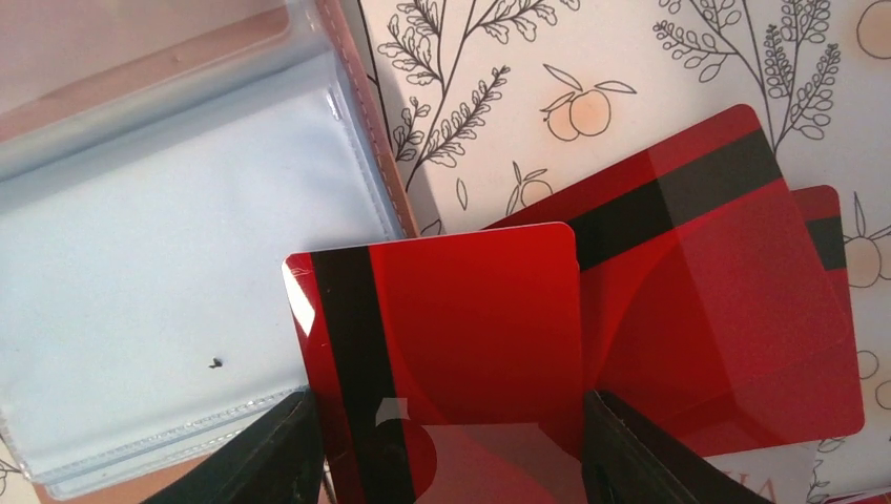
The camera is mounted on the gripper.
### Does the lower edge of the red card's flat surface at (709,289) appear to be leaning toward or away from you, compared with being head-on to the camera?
away from me

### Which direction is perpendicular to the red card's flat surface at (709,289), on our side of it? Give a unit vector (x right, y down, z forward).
[-0.04, 0.08, -1.00]

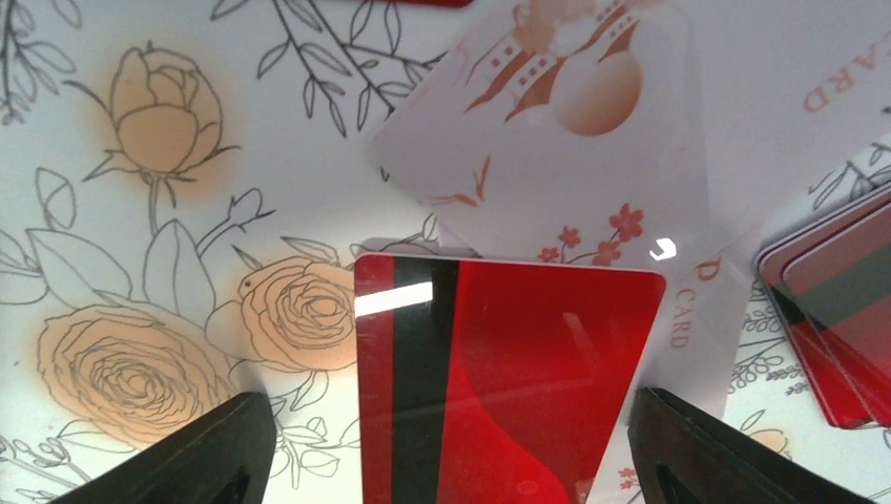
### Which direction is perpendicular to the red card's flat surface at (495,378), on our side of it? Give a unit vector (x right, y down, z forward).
[-0.01, 0.47, -0.88]

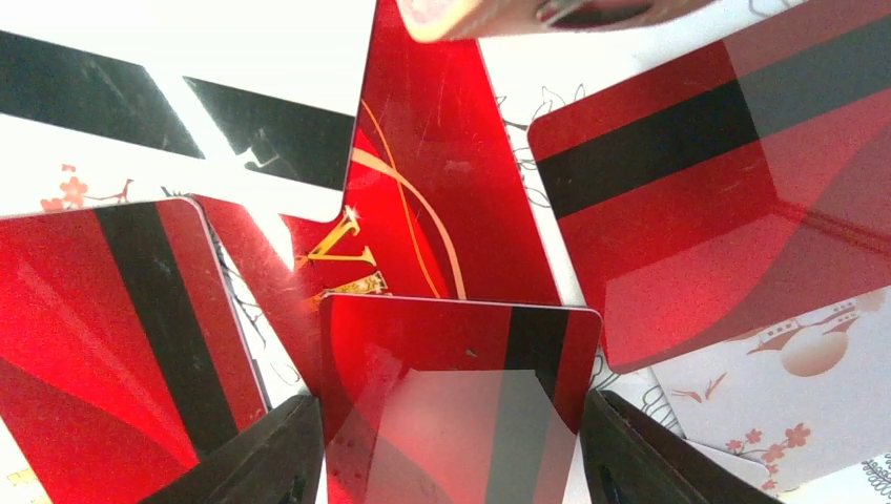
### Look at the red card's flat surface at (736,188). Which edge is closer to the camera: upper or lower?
the upper edge

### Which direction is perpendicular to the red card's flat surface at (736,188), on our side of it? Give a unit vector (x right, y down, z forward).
[0.00, 0.37, -0.93]

